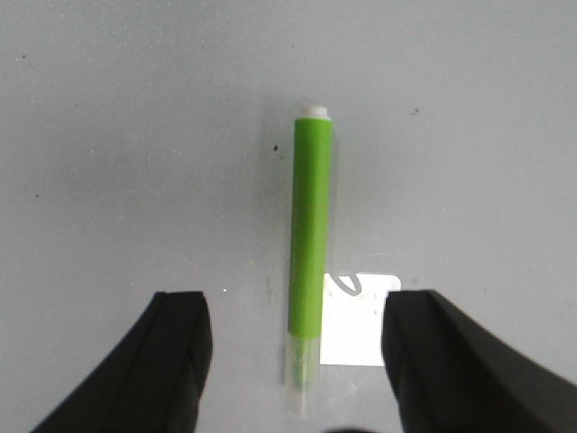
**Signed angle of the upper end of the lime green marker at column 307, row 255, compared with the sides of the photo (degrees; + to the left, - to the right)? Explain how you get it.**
Ends: upper column 315, row 106; lower column 300, row 416
Result: -3

